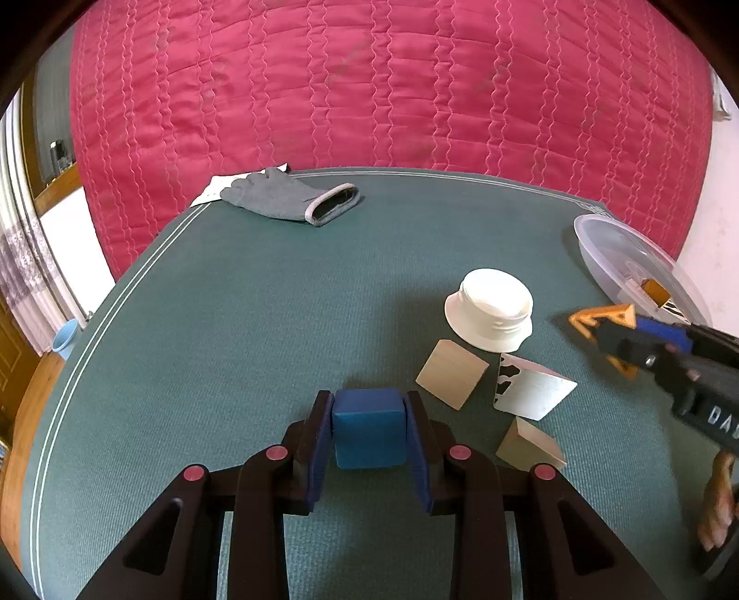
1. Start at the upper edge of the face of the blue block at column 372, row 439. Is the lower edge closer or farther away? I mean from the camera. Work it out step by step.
Normal (right, down, forward): x=0.03, y=0.16, z=-0.99
Result: Farther away.
